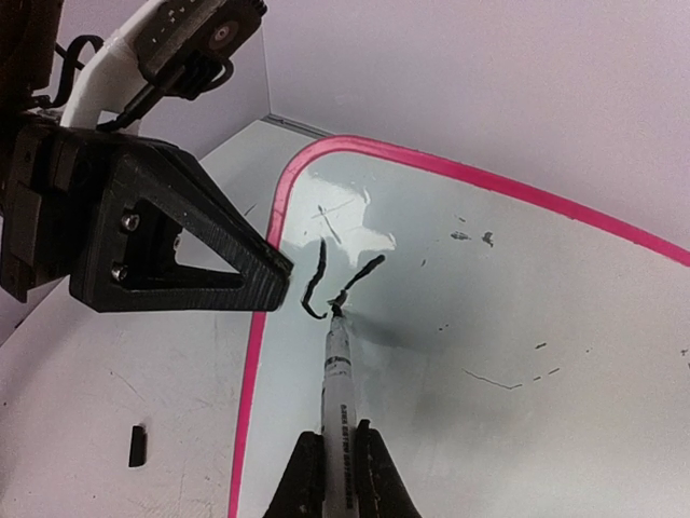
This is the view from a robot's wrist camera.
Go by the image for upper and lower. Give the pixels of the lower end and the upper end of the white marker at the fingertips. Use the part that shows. (341, 517) and (336, 305)
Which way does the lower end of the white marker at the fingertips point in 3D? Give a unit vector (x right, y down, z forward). x=0.03, y=0.46, z=-0.89
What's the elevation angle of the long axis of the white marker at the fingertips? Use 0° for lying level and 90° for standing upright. 24 degrees
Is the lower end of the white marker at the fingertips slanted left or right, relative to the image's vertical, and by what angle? Right by 1 degree
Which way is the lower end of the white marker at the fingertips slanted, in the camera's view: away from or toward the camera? Toward
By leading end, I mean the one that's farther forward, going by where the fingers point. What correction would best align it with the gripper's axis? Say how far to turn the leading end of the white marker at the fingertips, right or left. Turn it right by 1 degree
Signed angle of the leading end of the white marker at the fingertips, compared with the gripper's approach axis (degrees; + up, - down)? 1
